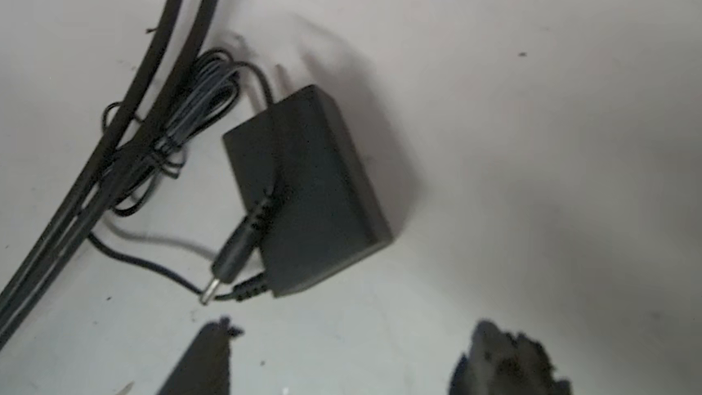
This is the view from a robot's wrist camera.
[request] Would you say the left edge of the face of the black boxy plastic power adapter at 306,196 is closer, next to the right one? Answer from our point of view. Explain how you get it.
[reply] Normal (right, down, forward): [-0.27, -0.06, -0.96]
Result: no
